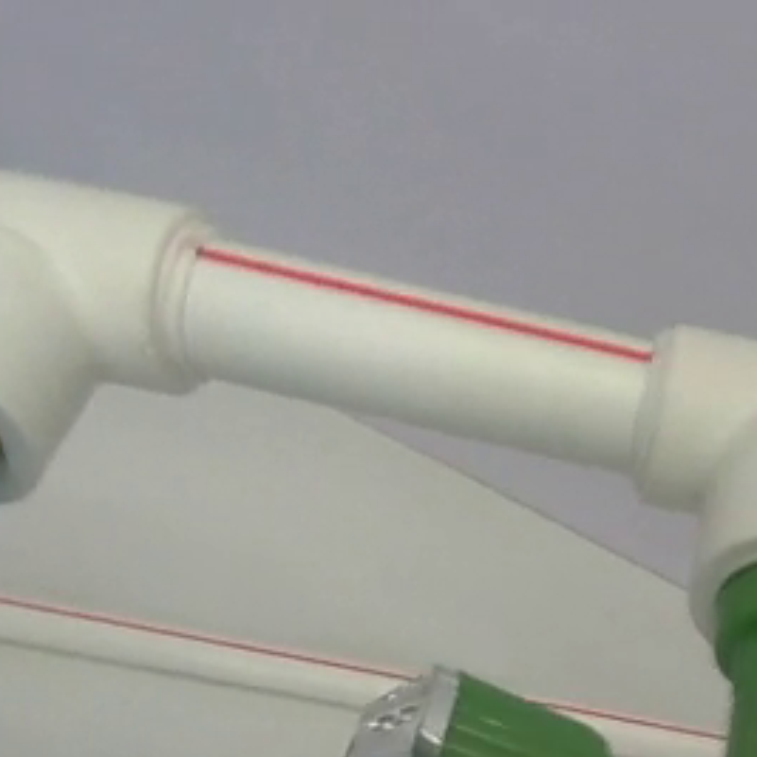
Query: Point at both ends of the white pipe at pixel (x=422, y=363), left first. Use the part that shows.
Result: (x=185, y=304) and (x=640, y=417)
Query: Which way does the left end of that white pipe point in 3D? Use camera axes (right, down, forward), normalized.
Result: x=-0.96, y=-0.21, z=0.20
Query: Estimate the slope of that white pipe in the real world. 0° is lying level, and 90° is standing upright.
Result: 1 deg.
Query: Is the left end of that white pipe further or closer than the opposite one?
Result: Further.
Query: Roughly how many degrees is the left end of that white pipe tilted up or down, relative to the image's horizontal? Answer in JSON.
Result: {"direction": "up", "degrees": 14}
